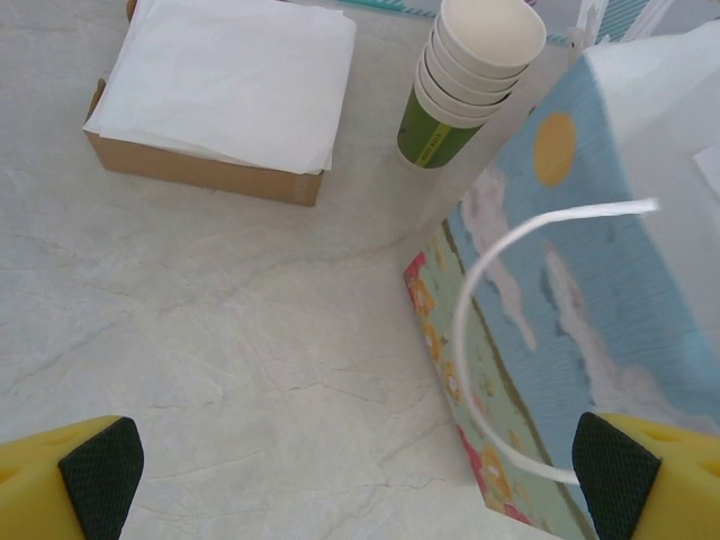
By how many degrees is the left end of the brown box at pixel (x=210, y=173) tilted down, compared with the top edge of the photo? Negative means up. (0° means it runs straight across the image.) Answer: -11
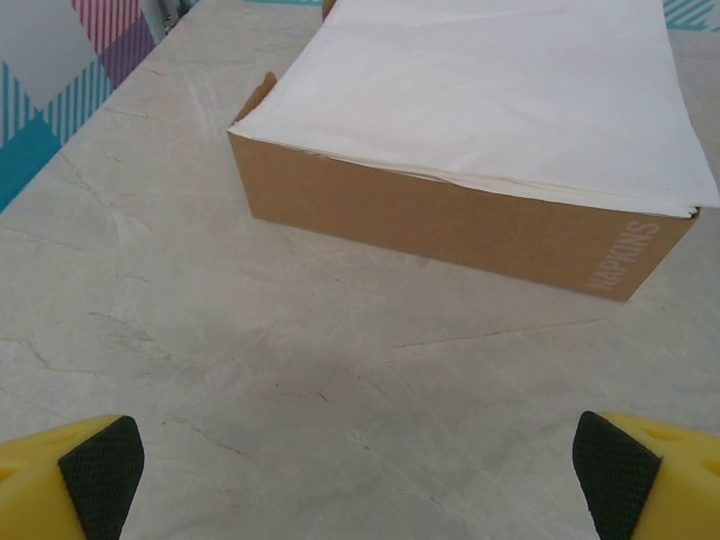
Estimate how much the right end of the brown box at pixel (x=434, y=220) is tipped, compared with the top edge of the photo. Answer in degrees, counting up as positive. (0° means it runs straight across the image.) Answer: -13
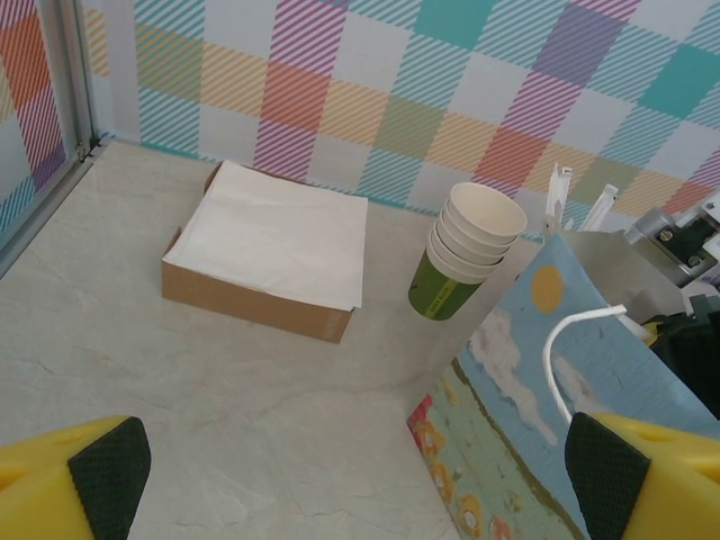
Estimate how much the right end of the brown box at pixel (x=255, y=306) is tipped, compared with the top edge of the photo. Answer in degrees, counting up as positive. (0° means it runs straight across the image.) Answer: -16
